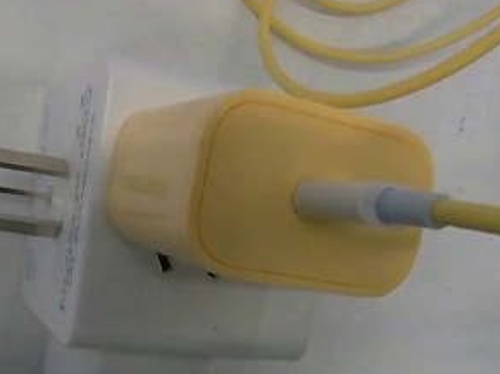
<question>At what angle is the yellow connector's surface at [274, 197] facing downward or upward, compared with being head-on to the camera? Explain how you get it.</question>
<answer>Normal (right, down, forward): x=0.40, y=0.03, z=-0.92
Result: downward by 3 deg</answer>
